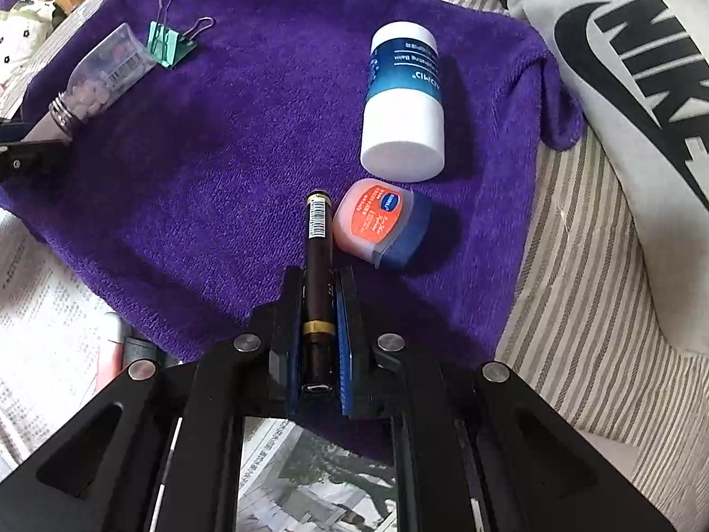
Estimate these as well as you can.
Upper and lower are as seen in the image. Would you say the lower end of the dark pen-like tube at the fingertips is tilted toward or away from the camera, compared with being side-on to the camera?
toward the camera

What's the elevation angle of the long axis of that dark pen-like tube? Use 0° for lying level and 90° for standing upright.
24 deg

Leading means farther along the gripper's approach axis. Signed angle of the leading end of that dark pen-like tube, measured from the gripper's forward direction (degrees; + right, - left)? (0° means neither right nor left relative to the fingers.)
0

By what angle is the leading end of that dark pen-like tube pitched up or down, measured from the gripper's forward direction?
up by 28 deg

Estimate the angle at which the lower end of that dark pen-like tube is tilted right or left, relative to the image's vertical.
0 deg

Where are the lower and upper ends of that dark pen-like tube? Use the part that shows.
(318,394) and (319,191)

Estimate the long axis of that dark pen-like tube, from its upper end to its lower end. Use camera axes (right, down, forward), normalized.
x=0.06, y=0.82, z=-0.57

